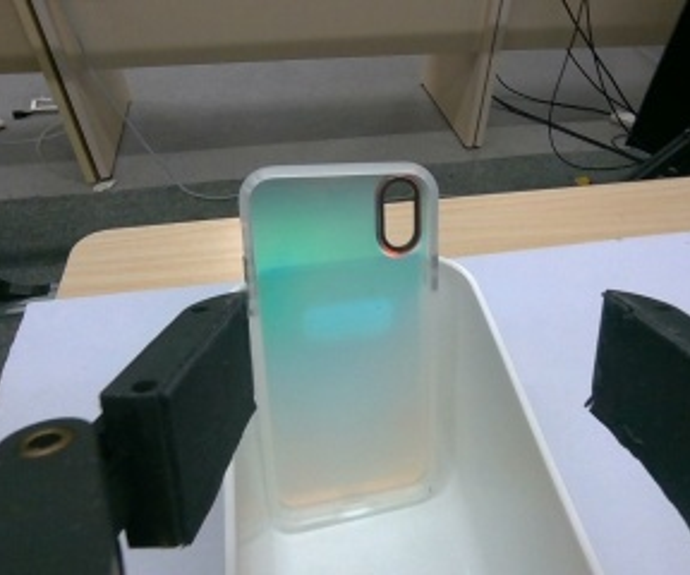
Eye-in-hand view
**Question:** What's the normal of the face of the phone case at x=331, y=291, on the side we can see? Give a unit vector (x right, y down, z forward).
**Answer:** [0.17, 0.43, -0.88]

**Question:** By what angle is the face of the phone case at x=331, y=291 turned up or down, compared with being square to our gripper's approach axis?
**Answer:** down by 9 degrees

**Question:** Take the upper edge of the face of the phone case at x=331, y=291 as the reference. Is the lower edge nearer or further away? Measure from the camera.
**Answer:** further away

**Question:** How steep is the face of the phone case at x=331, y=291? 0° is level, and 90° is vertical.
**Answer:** 72 degrees

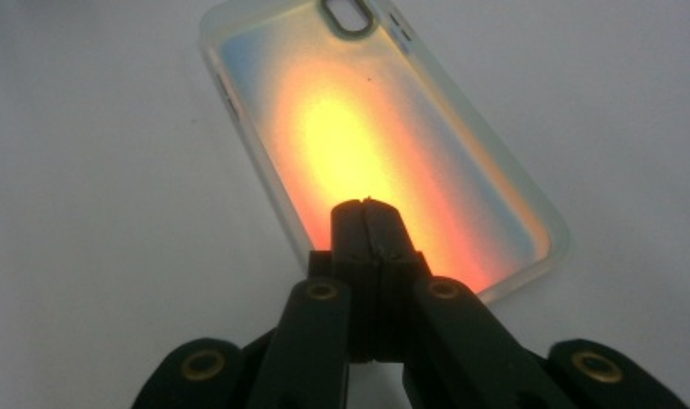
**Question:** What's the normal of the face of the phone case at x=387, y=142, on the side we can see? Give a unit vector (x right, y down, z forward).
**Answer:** [0.02, -0.39, -0.92]

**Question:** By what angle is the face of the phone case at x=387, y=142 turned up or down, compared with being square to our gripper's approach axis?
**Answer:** up by 41 degrees

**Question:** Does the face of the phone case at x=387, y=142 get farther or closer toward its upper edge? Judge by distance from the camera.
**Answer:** farther

